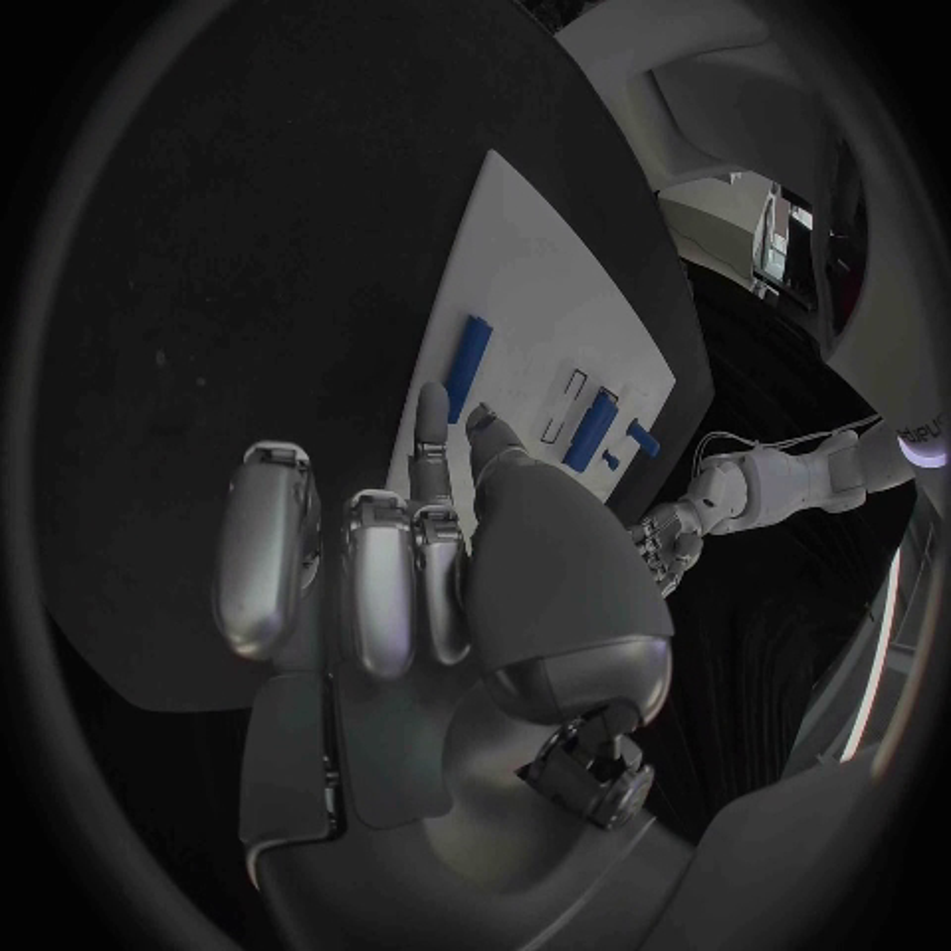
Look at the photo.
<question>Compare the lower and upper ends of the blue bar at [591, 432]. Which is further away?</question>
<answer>the lower end</answer>
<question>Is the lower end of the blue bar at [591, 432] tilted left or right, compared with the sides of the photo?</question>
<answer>left</answer>
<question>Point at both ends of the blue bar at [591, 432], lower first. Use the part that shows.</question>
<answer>[571, 468] and [611, 395]</answer>
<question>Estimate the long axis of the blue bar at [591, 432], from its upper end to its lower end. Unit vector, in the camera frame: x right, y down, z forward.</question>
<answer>[-0.40, 0.74, 0.53]</answer>
